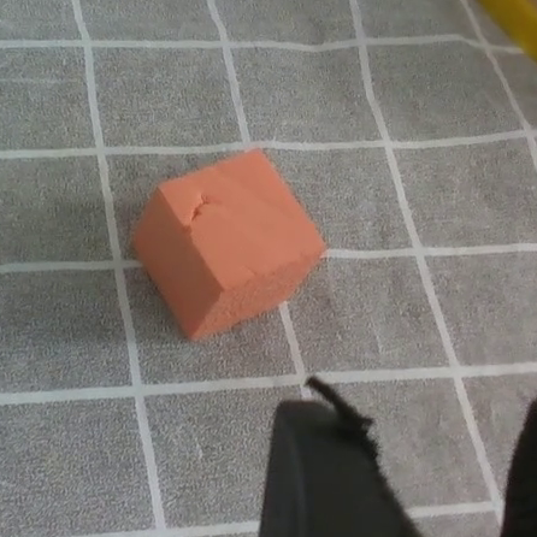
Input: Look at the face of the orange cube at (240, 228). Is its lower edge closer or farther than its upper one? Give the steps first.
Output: Normal (right, down, forward): (0.31, -0.44, -0.84)
Result: closer
